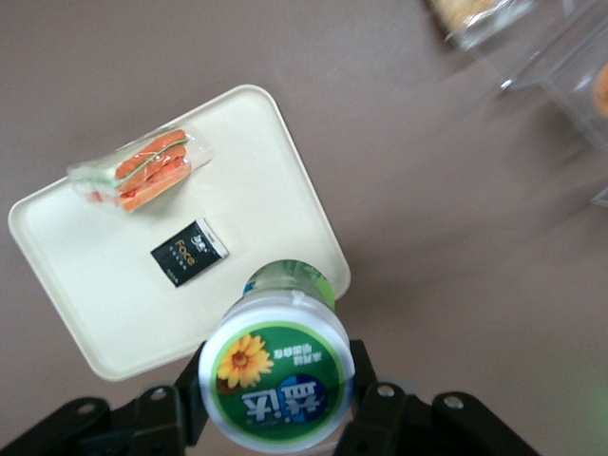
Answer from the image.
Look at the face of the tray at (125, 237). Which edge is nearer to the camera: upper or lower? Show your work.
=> Normal (right, down, forward): x=-0.12, y=0.20, z=-0.97
Result: upper
